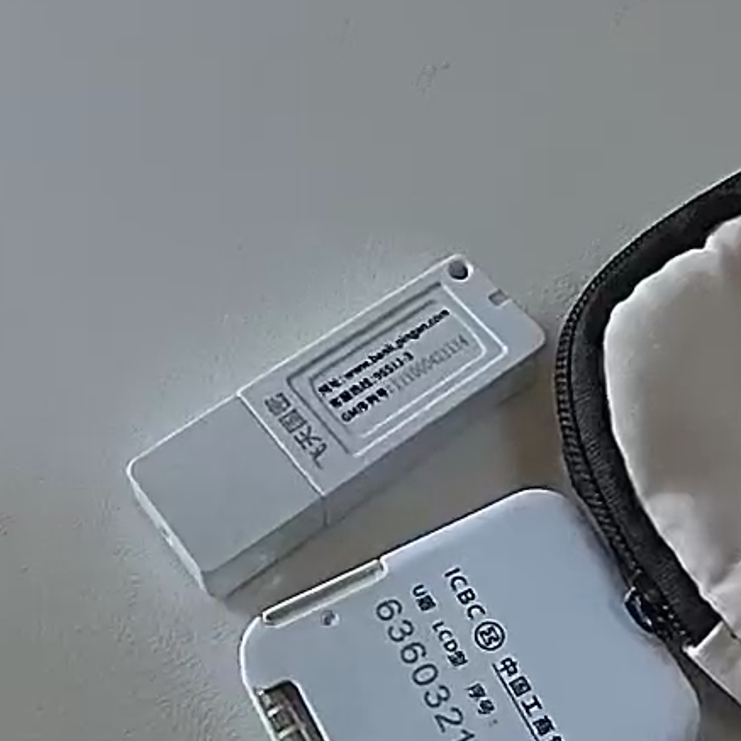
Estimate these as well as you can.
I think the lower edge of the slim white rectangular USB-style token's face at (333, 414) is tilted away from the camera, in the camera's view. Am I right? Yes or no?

no

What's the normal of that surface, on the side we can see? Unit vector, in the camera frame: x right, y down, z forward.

(0.02, -0.52, -0.86)

